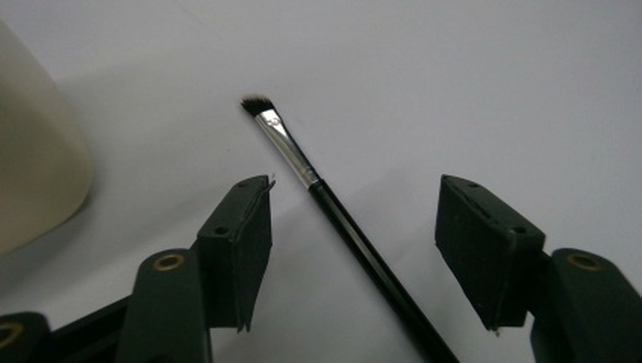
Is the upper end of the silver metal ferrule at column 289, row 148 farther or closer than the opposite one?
farther
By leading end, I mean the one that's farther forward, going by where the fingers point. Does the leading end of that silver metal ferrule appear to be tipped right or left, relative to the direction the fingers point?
left
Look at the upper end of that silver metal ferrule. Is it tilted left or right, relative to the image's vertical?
left
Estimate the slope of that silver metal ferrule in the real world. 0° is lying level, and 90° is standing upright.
1 deg
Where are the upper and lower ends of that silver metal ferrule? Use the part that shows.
column 263, row 111 and column 314, row 184
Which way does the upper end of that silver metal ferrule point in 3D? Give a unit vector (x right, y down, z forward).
[-0.54, -0.75, 0.39]
